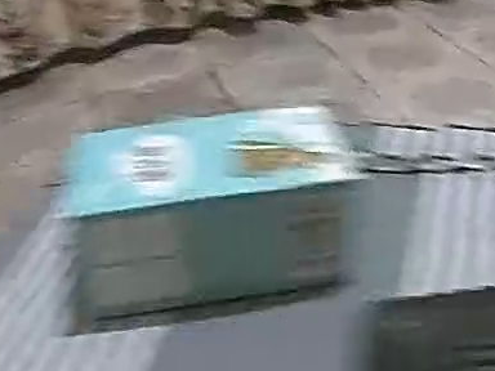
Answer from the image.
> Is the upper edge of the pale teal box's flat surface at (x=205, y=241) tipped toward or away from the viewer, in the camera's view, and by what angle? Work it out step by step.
Normal (right, down, forward): x=0.10, y=0.40, z=-0.91
Result: 27 degrees toward
